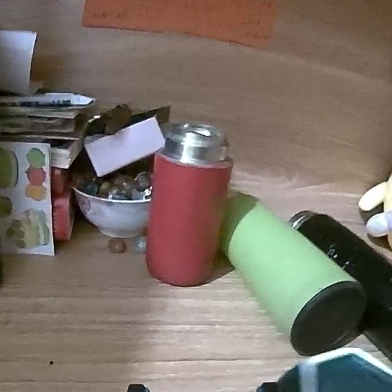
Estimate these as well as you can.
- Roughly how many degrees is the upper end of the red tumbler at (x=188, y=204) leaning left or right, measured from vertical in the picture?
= 7° right
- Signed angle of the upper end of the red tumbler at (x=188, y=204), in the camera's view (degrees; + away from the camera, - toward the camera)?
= -21
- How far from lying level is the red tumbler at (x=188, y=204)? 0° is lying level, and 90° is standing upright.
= 88°
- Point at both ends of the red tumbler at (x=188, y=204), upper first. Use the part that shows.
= (x=199, y=123) and (x=179, y=285)
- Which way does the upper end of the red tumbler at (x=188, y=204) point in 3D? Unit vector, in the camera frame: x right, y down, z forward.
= x=0.12, y=-0.94, z=-0.32
